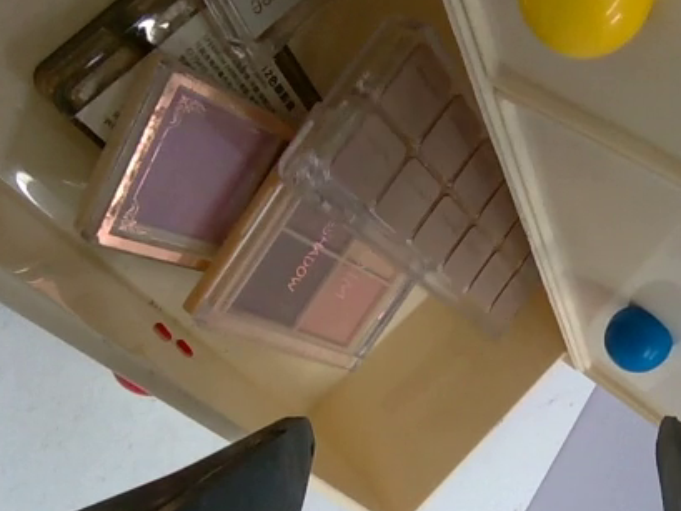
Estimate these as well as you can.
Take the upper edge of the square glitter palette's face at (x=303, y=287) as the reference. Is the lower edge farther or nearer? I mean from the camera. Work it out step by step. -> Normal (right, down, forward): [0.56, 0.46, -0.69]
Result: Farther.
